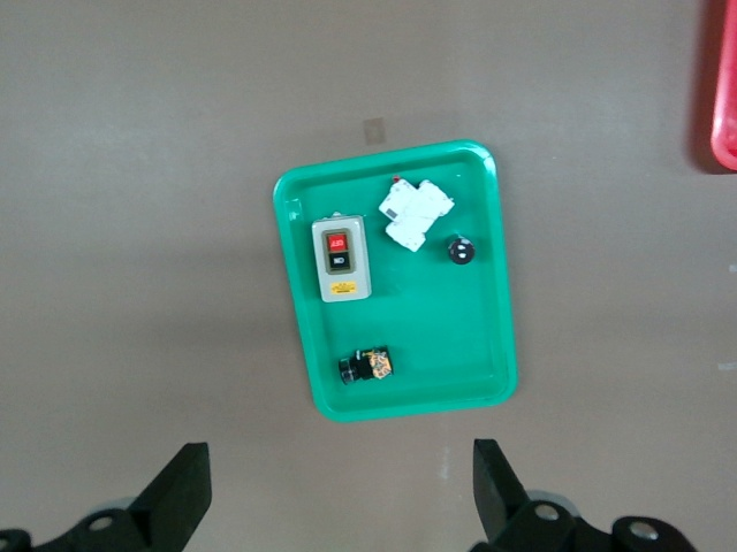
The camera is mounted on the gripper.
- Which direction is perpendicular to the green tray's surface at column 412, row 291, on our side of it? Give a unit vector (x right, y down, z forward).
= (-0.09, 0.22, -0.97)
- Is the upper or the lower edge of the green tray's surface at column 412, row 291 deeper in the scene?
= lower
